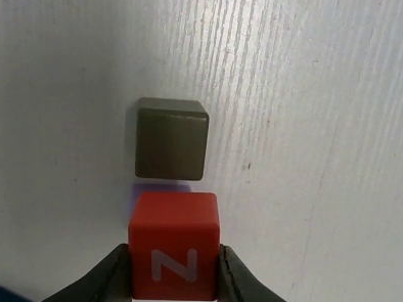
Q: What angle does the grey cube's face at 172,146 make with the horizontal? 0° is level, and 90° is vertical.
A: 1 degree.
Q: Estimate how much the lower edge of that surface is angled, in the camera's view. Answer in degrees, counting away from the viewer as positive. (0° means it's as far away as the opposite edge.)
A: 15
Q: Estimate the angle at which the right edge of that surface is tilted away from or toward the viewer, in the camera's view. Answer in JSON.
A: {"direction": "away", "degrees": 2}
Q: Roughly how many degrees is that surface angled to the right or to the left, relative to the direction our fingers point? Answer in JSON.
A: {"direction": "right", "degrees": 5}
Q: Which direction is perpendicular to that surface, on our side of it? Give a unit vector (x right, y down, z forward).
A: [0.10, 0.28, -0.96]
